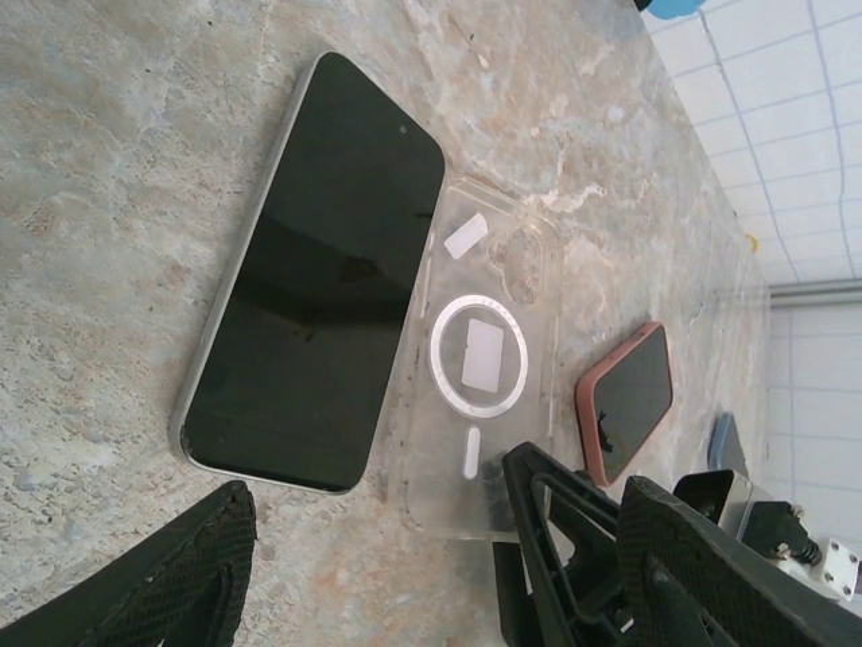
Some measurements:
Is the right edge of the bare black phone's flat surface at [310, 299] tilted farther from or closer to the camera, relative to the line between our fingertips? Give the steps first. Normal (right, down, forward): (0.74, -0.03, -0.67)
Line between the fingertips: (1.00, -0.01, -0.01)
Result: Farther.
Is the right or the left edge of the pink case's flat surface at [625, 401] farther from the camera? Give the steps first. Normal (right, down, forward): (0.75, -0.04, -0.66)
Result: Right.
